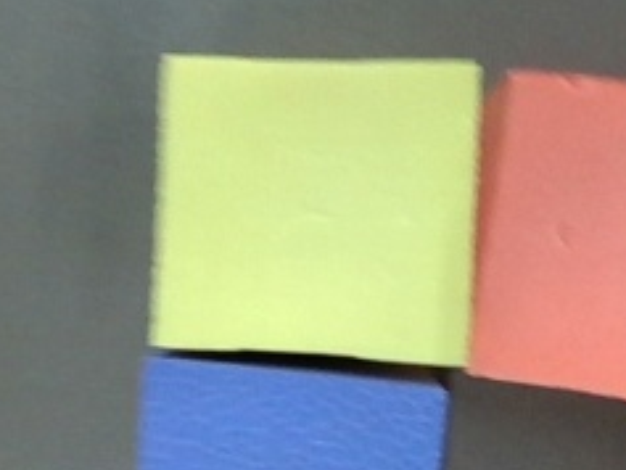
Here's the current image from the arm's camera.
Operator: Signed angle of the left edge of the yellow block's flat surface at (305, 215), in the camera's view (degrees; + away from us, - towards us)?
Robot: 2
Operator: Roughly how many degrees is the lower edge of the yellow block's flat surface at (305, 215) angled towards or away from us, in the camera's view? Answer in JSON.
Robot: {"direction": "towards", "degrees": 3}
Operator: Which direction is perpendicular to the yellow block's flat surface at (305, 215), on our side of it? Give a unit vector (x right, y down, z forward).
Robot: [-0.02, -0.03, -1.00]
